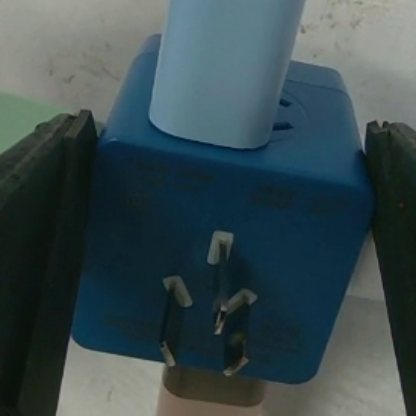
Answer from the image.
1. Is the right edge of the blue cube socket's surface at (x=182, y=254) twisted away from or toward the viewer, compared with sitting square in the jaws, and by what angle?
1 degree toward the viewer.
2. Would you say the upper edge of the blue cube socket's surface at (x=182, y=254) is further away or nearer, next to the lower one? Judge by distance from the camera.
Nearer.
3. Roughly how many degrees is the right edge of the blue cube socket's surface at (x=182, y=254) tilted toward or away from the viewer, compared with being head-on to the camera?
6 degrees toward the viewer.
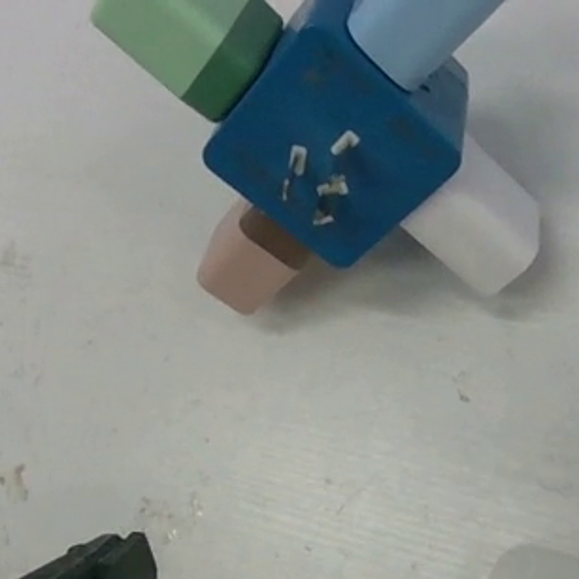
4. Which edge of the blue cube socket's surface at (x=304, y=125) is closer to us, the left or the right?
The right edge.
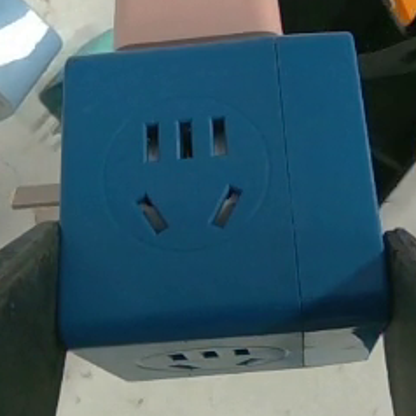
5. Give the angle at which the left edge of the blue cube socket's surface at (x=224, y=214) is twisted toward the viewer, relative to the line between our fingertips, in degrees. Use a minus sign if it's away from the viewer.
-3
